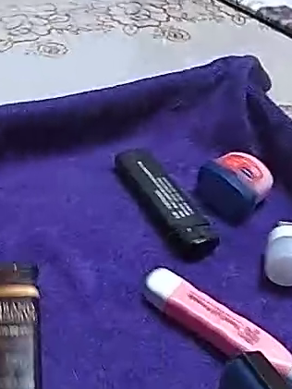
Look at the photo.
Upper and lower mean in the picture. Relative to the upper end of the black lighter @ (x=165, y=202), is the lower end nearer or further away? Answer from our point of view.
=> Nearer
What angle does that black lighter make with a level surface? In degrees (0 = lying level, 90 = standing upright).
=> 1°
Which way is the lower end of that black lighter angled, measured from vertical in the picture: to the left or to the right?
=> Right
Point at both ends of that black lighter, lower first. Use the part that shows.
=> (x=205, y=256) and (x=124, y=148)
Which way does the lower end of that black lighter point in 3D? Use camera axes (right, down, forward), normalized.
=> [0.48, 0.64, -0.59]
